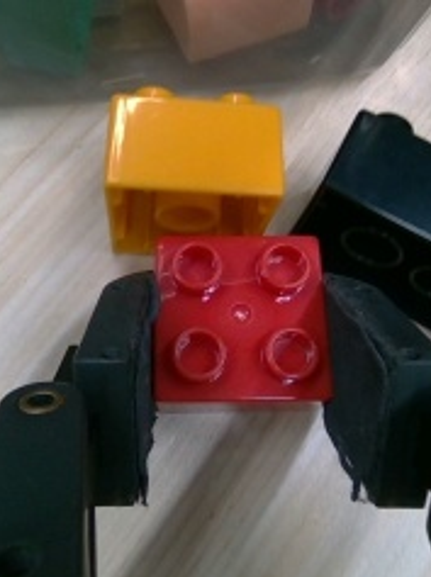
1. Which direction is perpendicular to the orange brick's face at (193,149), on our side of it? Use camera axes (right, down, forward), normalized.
(0.12, -0.27, -0.96)
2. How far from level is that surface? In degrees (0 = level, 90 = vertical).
2 degrees
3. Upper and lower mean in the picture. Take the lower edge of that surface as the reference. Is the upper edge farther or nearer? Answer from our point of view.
farther
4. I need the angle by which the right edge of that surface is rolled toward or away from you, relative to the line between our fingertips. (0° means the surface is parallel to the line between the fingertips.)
away by 4 degrees
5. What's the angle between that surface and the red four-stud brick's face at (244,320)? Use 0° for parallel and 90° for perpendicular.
2 degrees
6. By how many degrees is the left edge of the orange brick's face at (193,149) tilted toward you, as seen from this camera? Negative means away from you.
5
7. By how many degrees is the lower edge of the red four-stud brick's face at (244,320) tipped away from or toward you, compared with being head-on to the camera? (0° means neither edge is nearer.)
toward by 12 degrees
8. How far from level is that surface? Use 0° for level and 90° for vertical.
4 degrees
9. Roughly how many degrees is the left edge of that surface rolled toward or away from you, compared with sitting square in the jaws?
toward by 2 degrees
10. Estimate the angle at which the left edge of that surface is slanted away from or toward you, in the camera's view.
toward by 8 degrees
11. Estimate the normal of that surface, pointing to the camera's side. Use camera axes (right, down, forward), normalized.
(0.08, -0.26, -0.96)
